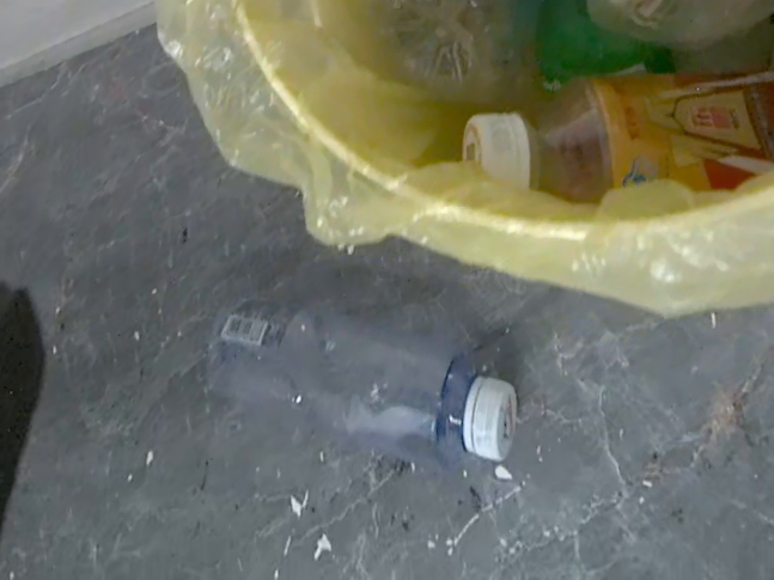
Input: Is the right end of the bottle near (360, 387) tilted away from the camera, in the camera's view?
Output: no
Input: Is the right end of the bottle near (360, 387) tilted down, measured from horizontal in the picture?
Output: yes
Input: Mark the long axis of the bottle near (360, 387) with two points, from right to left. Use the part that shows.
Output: (514, 429) and (210, 345)
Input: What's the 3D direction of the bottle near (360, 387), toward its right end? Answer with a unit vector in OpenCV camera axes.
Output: x=0.90, y=0.17, z=-0.40
